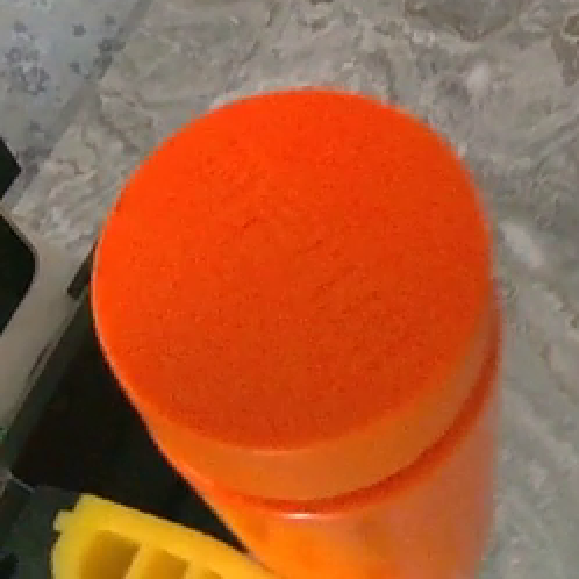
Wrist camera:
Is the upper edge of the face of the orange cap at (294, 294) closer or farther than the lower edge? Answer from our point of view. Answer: Farther.
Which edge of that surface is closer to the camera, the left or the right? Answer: Right.
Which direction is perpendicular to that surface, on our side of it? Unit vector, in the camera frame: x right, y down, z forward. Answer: (-0.15, -0.45, -0.88)
